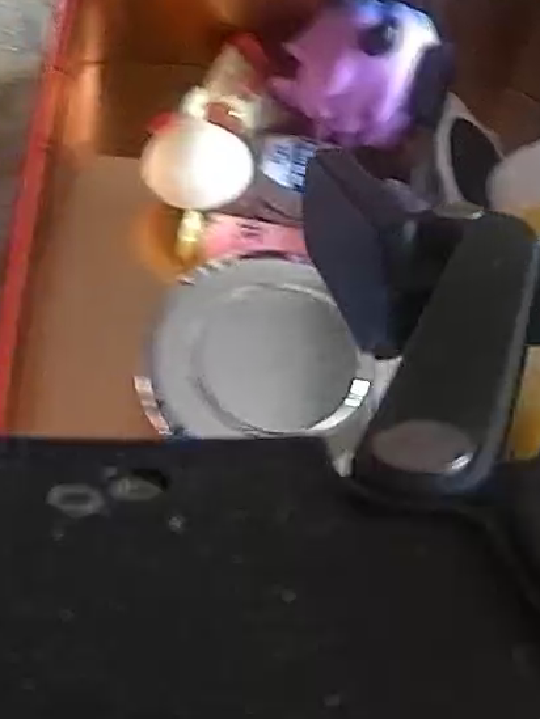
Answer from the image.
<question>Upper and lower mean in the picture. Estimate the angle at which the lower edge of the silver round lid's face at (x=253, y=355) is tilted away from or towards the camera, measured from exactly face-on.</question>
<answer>towards by 28 deg</answer>
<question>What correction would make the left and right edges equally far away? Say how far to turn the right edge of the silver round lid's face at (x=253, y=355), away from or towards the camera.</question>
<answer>turn it towards the camera by 8 deg</answer>
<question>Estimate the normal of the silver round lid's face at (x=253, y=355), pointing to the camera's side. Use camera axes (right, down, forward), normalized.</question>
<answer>x=0.13, y=-0.46, z=-0.88</answer>
